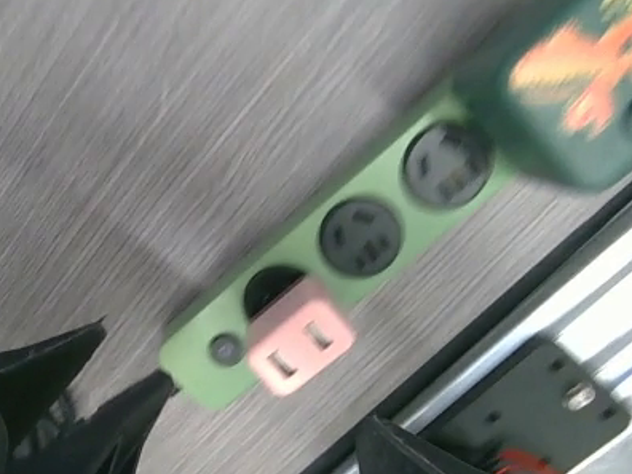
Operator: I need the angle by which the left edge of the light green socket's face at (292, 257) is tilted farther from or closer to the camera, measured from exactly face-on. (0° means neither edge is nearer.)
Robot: 2 degrees closer to the camera
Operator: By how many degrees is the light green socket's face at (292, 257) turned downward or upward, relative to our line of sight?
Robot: 12 degrees downward
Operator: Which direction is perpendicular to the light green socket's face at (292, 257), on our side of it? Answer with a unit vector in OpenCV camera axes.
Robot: x=0.08, y=0.18, z=-0.98
